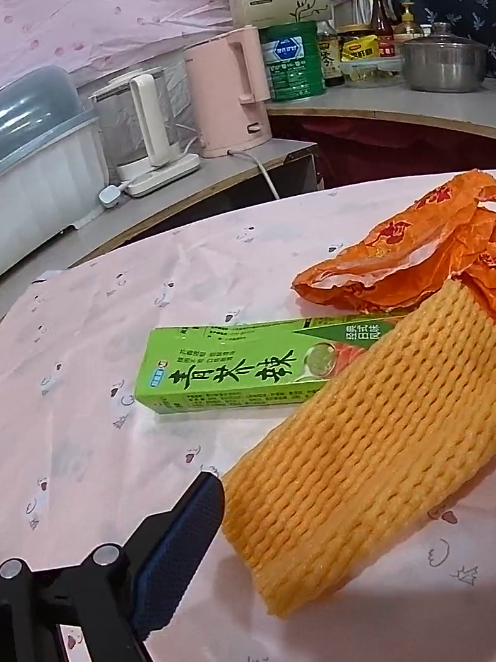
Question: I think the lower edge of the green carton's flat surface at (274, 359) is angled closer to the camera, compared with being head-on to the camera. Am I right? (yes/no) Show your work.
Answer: Normal (right, down, forward): (-0.30, -0.80, -0.52)
Result: yes

